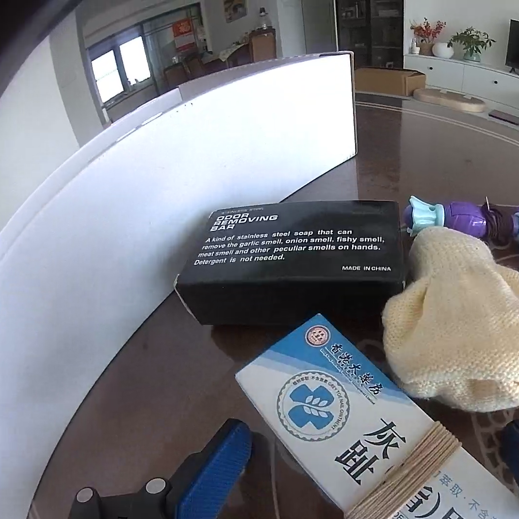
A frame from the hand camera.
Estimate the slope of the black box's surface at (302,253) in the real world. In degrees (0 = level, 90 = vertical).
1 degree.
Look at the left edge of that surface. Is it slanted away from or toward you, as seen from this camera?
Away.
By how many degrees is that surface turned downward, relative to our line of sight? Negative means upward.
-48
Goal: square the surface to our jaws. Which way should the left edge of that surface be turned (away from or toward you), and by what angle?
Turn it toward me by 3 degrees.
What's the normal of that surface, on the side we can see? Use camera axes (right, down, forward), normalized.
(-0.33, -0.70, -0.63)
